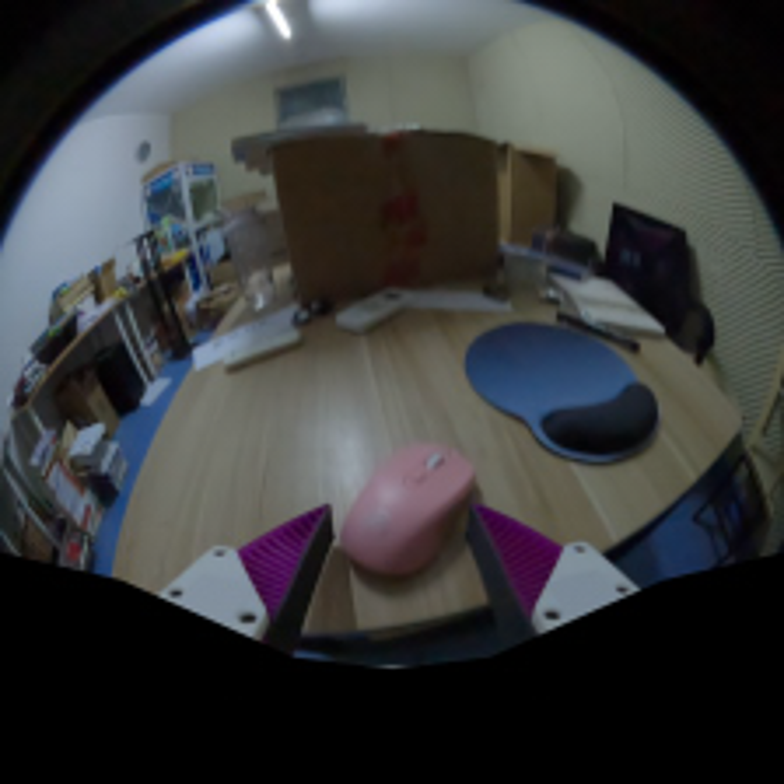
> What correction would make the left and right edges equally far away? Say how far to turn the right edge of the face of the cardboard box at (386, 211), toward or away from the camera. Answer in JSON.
{"turn": "toward", "degrees": 16}
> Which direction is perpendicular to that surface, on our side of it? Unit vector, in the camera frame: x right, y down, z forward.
(0.29, 0.58, -0.76)
